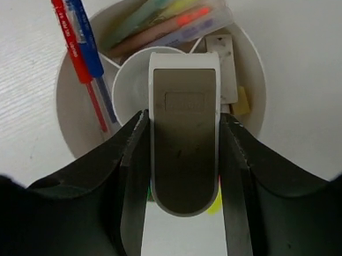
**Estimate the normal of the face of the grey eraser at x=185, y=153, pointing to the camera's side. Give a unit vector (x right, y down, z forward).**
(-0.09, 0.20, -0.98)

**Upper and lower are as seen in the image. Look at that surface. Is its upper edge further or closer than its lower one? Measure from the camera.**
closer

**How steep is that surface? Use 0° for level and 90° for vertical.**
8°

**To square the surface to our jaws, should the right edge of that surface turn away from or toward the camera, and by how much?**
turn it away from the camera by 2°

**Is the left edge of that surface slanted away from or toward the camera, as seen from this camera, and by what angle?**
away by 3°

